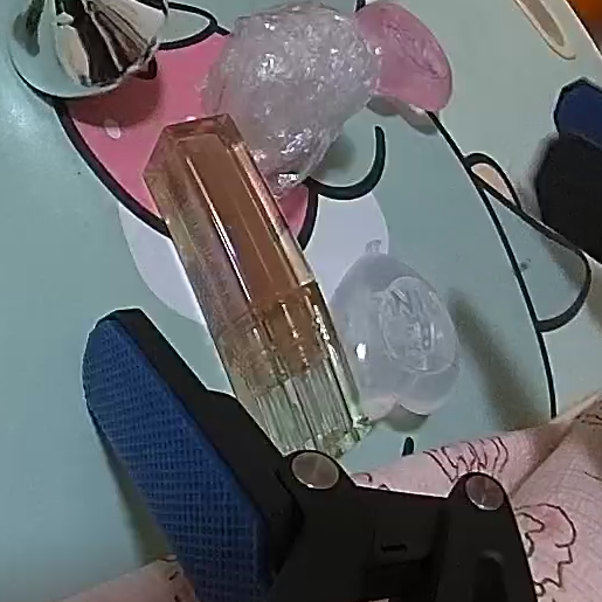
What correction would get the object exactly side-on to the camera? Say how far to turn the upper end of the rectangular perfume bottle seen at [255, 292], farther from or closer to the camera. Turn it 12 degrees closer to the camera.
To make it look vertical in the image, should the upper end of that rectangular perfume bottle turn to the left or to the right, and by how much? Turn it 22 degrees to the right.
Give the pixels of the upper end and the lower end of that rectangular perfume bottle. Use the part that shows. [174, 121] and [317, 468]
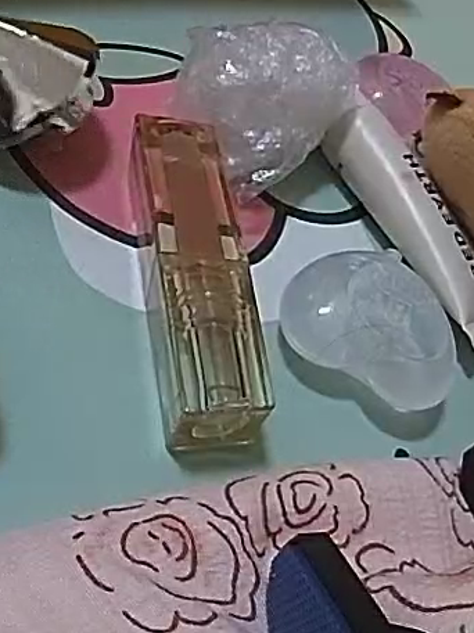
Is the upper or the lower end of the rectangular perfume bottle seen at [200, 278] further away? The upper end.
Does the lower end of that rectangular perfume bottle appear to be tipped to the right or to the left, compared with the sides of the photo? To the right.
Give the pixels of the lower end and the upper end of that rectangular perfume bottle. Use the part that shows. [223, 446] and [171, 112]
